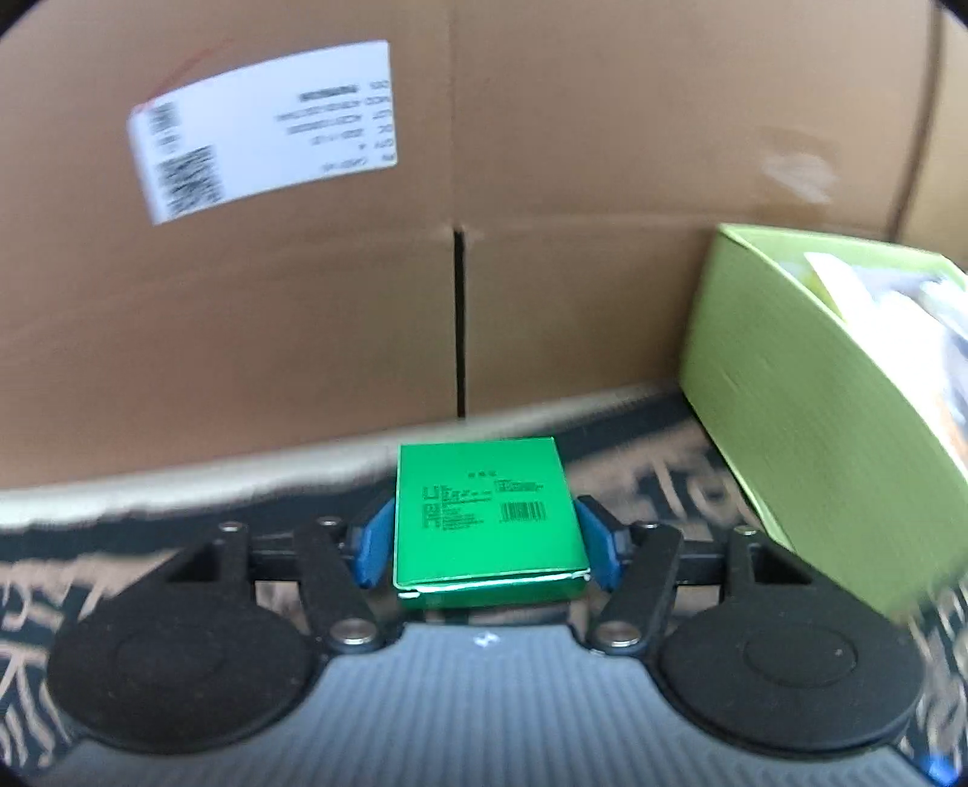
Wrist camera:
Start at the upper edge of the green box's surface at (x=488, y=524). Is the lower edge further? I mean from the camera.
no
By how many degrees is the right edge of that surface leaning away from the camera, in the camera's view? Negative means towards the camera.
1
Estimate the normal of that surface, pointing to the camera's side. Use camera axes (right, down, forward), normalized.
(0.00, -0.67, -0.74)
